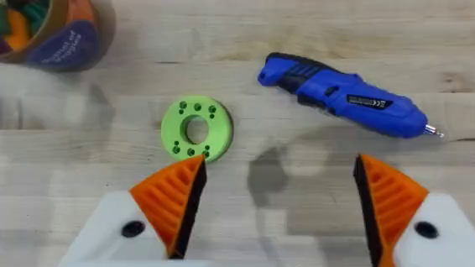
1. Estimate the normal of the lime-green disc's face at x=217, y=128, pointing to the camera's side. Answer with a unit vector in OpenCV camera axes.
[-0.19, -0.08, -0.98]
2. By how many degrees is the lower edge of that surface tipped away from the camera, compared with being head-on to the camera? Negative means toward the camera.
-5
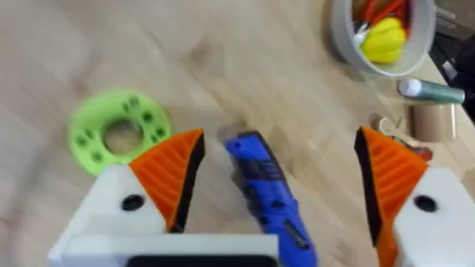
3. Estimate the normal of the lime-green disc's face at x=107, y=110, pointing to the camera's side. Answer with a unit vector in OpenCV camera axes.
[0.34, 0.08, -0.94]
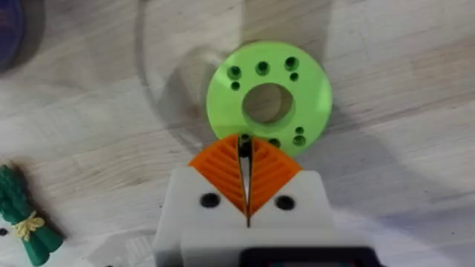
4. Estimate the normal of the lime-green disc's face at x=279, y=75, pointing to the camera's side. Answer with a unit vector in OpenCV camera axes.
[-0.06, 0.41, -0.91]
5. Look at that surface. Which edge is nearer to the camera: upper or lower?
the upper edge
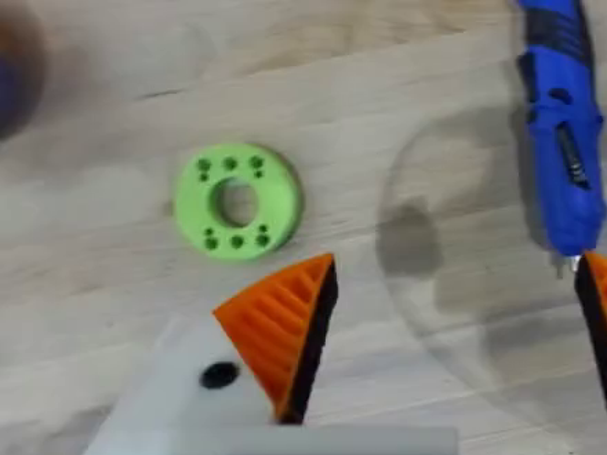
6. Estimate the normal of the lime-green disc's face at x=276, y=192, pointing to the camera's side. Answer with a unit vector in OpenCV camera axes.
[-0.25, 0.08, -0.97]
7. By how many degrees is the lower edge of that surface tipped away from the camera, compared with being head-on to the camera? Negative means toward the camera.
1
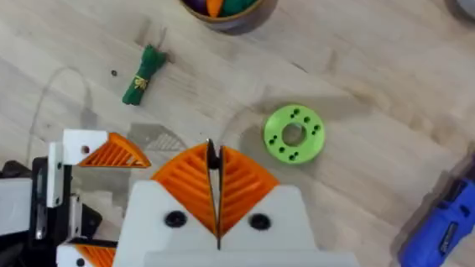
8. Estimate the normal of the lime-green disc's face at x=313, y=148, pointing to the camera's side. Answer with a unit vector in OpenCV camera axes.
[-0.05, 0.07, -1.00]
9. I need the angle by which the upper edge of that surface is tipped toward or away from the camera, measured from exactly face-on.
toward the camera by 7°
